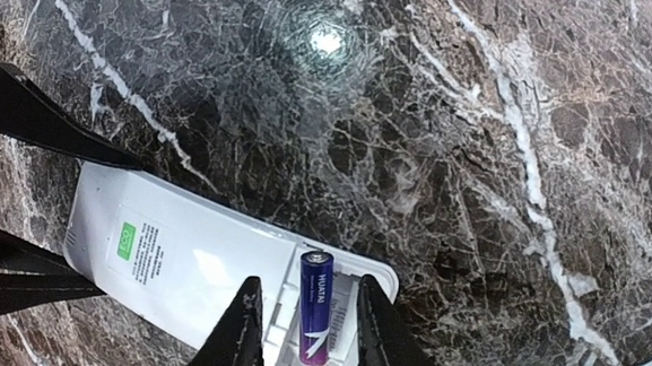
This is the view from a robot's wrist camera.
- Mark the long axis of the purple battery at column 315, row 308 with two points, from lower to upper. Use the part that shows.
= column 312, row 365 and column 318, row 251
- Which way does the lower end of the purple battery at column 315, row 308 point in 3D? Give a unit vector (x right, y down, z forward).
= [-0.04, 0.97, 0.26]
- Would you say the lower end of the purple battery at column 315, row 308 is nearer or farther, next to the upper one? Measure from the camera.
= farther
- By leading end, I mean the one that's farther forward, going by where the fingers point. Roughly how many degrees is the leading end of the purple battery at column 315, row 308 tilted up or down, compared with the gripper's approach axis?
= 67 deg up
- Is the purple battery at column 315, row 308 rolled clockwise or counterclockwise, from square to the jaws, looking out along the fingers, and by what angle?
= 2 deg clockwise
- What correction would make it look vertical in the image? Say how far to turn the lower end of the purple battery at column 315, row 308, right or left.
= turn it 3 deg right
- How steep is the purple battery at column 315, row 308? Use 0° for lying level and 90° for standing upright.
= 16 deg
